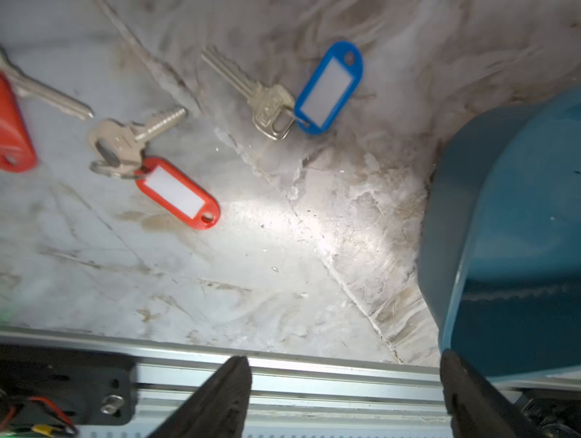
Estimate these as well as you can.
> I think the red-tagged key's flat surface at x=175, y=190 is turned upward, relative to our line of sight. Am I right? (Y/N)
N
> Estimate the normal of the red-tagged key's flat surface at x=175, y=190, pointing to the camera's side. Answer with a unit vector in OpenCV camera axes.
[-0.06, 0.38, -0.92]
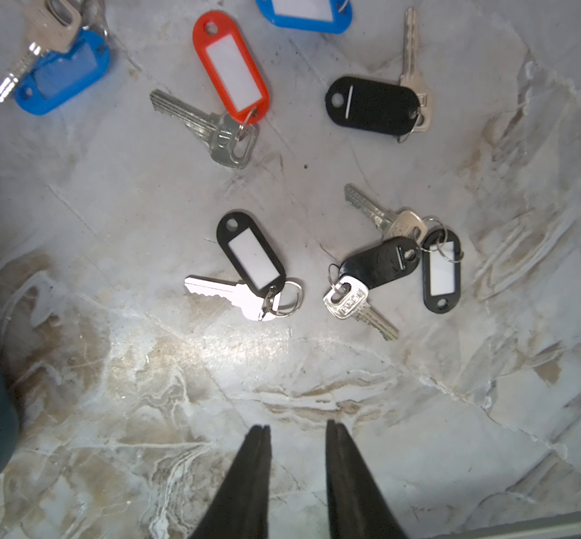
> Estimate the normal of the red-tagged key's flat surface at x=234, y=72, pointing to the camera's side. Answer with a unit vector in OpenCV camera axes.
[0.07, 0.20, -0.98]
